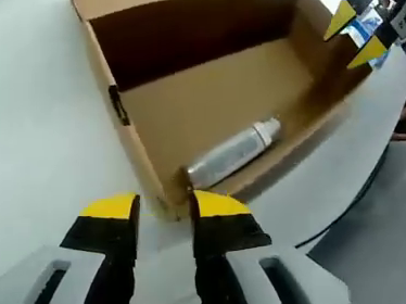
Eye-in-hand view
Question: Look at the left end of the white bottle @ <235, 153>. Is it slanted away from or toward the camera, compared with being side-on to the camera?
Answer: Toward the camera

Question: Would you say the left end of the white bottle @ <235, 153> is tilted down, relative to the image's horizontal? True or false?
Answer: True

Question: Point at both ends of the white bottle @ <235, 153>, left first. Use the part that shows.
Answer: <190, 181> and <278, 122>

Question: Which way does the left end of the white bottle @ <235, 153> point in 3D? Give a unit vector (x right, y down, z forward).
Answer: x=-0.80, y=0.47, z=-0.36

